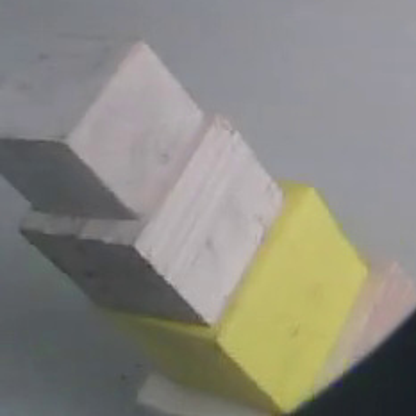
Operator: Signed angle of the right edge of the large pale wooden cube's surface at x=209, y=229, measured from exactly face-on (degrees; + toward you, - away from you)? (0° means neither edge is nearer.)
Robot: -49
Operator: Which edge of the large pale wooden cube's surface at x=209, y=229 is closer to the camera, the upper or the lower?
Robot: The upper edge
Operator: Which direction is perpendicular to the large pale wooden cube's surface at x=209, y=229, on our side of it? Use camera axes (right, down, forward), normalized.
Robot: (0.74, 0.16, -0.65)
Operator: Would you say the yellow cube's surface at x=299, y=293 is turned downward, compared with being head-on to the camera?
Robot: Yes
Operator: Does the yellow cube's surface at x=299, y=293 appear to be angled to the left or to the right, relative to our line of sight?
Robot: To the right
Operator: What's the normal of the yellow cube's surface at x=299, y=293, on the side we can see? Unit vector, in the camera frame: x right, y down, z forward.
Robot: (0.69, 0.20, -0.69)
